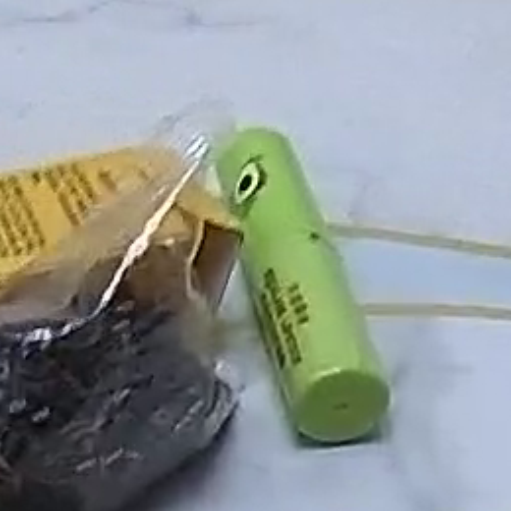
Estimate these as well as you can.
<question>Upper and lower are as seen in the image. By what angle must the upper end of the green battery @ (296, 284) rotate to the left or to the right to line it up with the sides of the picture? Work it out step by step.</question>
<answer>Ends: upper (240, 122); lower (352, 447)
Result: turn it right by 19°</answer>
